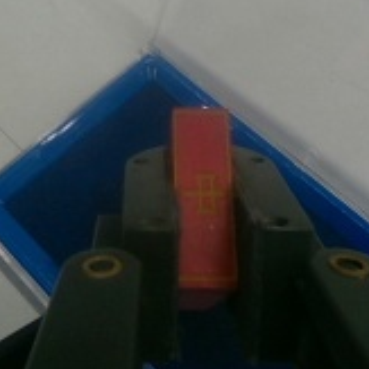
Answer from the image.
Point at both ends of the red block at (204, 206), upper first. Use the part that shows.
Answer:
(197, 108) and (211, 308)
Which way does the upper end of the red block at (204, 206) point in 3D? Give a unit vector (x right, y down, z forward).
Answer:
x=-0.05, y=-0.93, z=0.35
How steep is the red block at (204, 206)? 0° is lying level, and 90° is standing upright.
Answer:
3 degrees
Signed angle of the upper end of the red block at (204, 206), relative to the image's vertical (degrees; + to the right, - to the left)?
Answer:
-4
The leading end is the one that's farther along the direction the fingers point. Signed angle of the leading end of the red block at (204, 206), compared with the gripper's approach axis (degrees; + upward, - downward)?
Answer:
48
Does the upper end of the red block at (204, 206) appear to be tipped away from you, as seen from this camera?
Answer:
yes
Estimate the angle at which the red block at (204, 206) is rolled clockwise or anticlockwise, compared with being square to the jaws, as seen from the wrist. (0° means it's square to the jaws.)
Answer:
anticlockwise by 2 degrees
